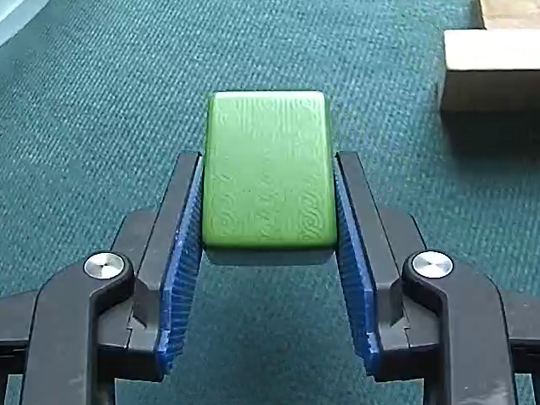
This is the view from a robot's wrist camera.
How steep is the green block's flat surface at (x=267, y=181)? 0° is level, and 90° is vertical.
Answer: 8°.
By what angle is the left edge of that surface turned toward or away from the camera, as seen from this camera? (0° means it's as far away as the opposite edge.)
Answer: Away by 3°.
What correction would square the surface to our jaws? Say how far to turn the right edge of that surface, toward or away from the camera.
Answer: Turn it away from the camera by 3°.
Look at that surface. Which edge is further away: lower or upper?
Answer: Upper.
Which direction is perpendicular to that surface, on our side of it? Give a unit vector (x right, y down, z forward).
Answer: x=-0.05, y=-0.34, z=-0.94
